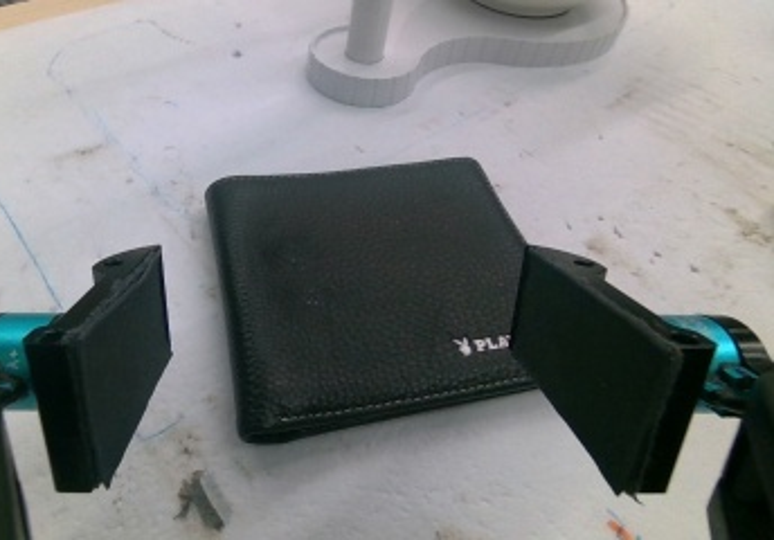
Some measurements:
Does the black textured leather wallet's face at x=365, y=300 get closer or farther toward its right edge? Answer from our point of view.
farther
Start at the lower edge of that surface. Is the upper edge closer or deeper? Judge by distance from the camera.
deeper
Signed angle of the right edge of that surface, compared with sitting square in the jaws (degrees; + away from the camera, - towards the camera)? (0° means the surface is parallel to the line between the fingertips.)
3
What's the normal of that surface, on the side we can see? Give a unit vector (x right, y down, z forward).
(0.20, -0.59, -0.78)
